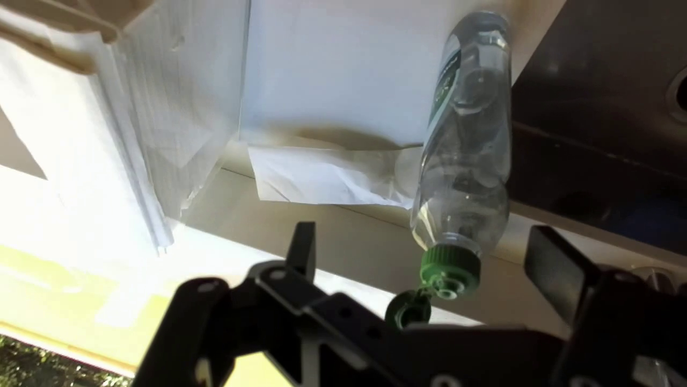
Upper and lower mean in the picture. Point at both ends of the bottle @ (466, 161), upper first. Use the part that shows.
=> (484, 11) and (450, 299)
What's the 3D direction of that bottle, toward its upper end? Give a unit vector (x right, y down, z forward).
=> (0.25, -0.84, 0.49)
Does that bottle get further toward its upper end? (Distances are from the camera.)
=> yes
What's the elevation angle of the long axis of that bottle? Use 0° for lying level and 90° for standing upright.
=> 82°
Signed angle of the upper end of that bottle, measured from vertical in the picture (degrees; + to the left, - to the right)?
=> -7
